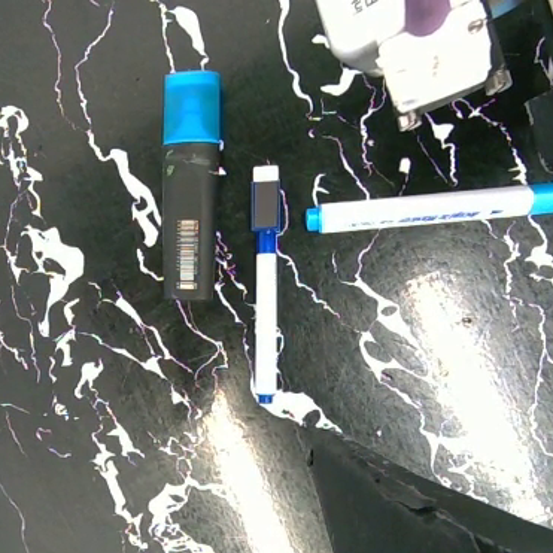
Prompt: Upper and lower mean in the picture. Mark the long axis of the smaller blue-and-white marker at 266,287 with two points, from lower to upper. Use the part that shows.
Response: 264,403 and 268,165

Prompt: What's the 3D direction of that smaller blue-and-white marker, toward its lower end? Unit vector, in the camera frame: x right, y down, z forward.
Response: [-0.01, 1.00, 0.01]

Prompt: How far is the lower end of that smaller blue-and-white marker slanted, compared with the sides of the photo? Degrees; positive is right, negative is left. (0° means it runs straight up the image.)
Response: -1

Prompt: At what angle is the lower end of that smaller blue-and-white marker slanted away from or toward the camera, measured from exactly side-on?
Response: away by 2°

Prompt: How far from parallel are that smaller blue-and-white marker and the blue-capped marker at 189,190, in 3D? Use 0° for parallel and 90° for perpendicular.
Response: 2°

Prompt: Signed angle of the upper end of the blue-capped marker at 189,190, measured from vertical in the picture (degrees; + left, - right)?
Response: -1

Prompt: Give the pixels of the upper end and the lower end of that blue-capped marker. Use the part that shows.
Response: 192,70 and 186,298

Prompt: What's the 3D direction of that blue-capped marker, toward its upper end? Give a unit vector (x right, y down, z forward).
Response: [0.03, -1.00, 0.01]

